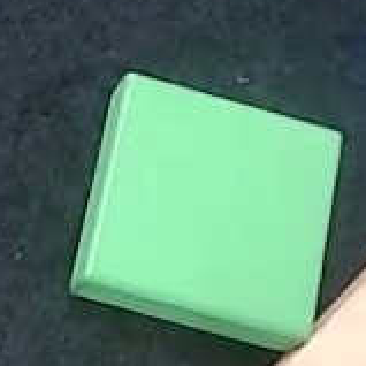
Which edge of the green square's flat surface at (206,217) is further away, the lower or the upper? Upper.
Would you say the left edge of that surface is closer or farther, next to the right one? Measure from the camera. Closer.
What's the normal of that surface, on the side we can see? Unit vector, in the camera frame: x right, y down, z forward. [0.35, -0.33, -0.88]
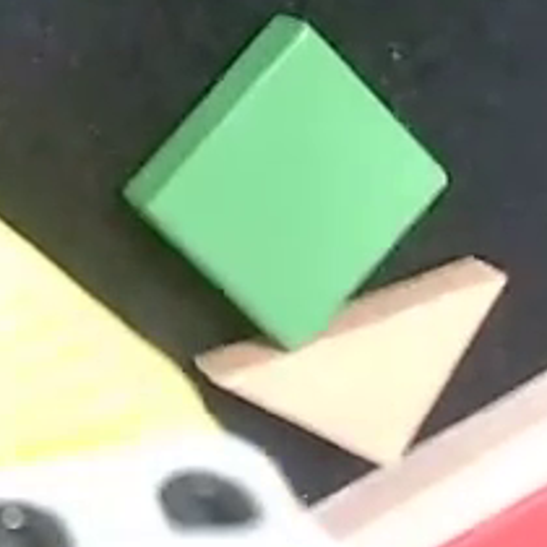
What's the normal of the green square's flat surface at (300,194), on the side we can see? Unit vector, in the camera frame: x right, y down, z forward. [0.50, 0.36, -0.78]
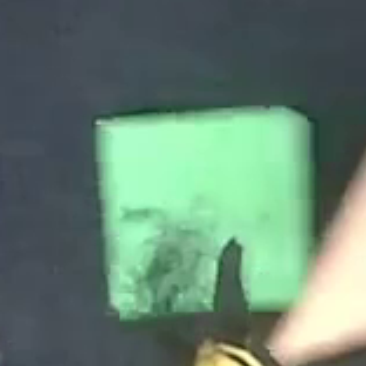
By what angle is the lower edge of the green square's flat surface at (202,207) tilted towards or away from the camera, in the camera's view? Away by 4 degrees.
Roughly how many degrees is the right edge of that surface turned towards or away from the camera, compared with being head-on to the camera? Away by 5 degrees.
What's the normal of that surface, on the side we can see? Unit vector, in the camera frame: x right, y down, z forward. [0.07, 0.05, -1.00]
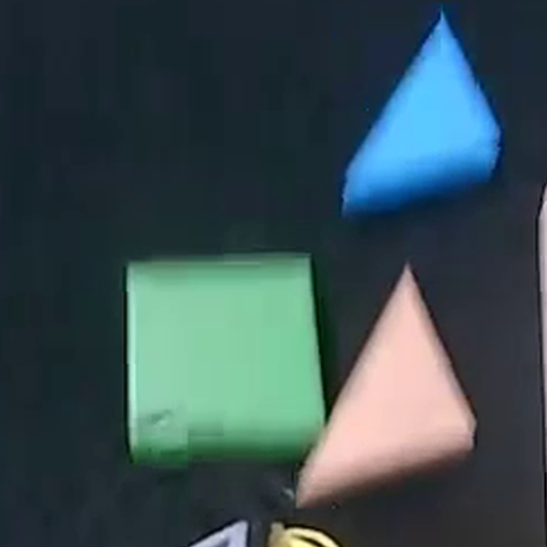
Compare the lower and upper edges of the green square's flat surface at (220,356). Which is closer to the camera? Lower.
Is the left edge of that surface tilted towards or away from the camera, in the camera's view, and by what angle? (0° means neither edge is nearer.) Away by 3 degrees.
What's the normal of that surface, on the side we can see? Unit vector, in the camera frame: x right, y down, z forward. [0.00, -0.51, -0.86]
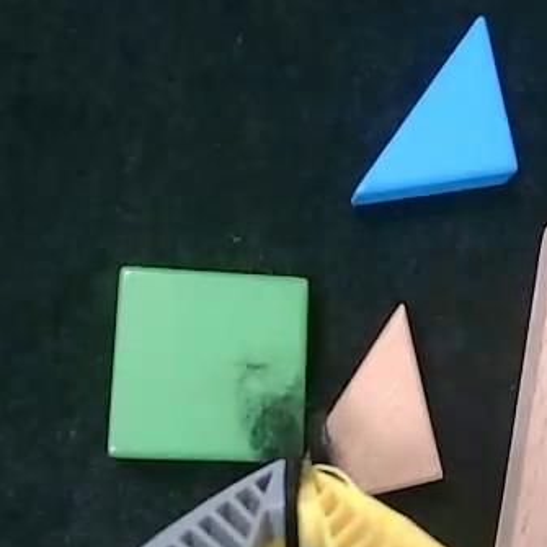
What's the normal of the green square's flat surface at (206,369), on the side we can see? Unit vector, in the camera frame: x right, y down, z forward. [0.04, -0.24, -0.97]
